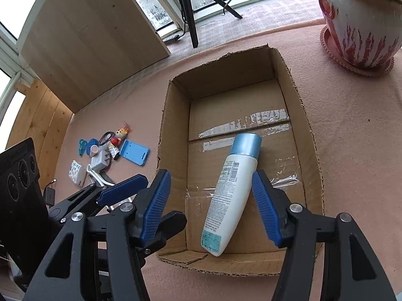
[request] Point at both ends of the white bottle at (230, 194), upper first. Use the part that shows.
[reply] (249, 132) and (207, 253)
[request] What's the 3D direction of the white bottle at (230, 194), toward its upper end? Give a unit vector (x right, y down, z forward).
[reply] x=0.35, y=-0.91, z=0.22
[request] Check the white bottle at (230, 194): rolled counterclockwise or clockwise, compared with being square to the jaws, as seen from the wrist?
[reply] CW
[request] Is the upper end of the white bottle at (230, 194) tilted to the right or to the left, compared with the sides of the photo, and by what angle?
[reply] 19° right
